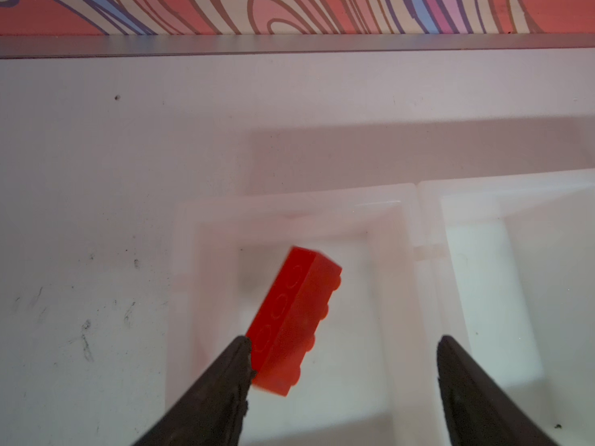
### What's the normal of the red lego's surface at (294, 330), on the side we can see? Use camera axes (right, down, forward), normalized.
x=0.37, y=-0.05, z=-0.93

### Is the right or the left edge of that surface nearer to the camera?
left

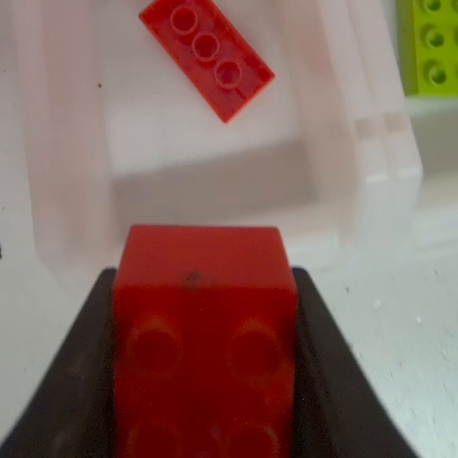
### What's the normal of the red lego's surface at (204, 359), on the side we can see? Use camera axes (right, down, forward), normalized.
x=0.09, y=0.36, z=-0.93

